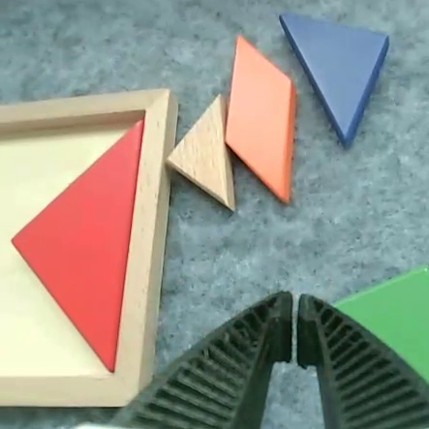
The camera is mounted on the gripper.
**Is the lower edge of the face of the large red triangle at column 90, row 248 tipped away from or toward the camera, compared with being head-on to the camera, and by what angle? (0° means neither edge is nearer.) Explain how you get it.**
Normal (right, down, forward): (-0.34, -0.32, -0.88)
Result: 18 deg toward

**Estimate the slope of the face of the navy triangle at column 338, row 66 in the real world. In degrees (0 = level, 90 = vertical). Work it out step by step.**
Normal (right, down, forward): (-0.36, -0.30, -0.88)
Up: (-0.36, -0.32, -0.87)
Result: 1 deg

